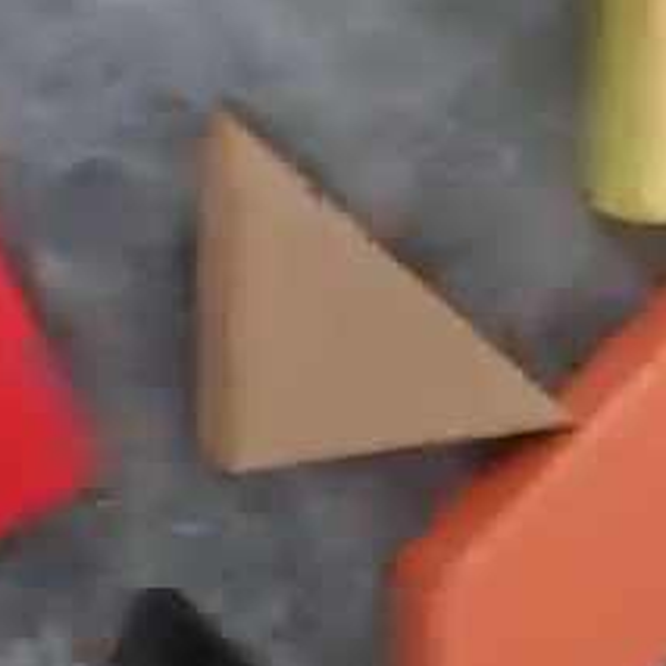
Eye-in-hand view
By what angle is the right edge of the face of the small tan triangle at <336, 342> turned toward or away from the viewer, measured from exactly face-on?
Away from the viewer by 23°
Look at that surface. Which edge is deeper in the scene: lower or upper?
The lower edge
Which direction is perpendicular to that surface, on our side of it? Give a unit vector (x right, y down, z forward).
x=0.38, y=0.17, z=-0.91
